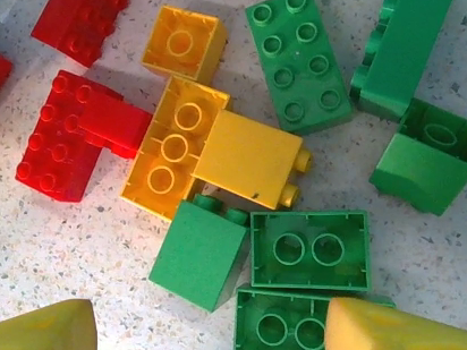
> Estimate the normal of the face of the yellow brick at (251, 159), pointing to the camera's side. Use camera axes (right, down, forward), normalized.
[-0.22, -0.09, -0.97]
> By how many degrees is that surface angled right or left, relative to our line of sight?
left by 10 degrees
